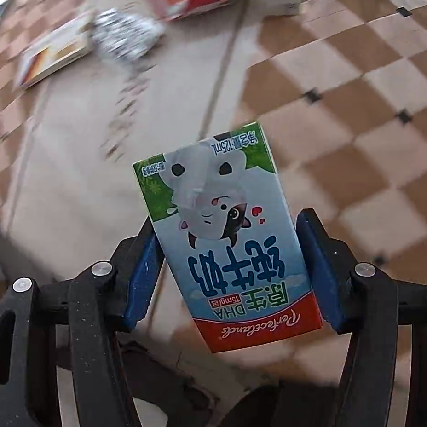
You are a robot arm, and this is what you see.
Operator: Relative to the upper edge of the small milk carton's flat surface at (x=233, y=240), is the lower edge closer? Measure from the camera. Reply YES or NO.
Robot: NO
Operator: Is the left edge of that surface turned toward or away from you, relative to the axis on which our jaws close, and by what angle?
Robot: away by 3°
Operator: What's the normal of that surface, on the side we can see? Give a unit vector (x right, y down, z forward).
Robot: [-0.13, 0.10, -0.99]
